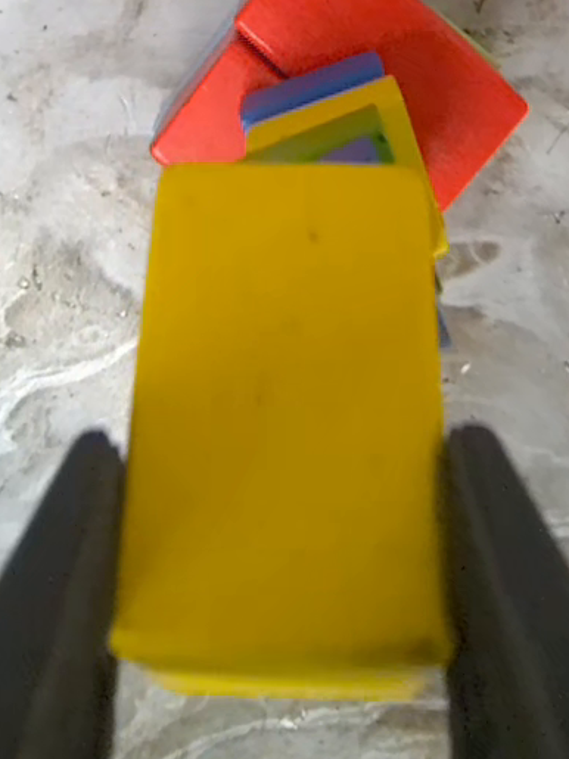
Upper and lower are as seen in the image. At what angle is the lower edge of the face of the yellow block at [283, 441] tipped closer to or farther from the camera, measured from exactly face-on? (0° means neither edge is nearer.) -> closer by 13°
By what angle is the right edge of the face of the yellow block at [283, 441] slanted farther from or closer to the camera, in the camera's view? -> 0°
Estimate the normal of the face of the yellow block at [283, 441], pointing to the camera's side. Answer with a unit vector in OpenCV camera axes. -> [-0.01, -0.27, -0.96]
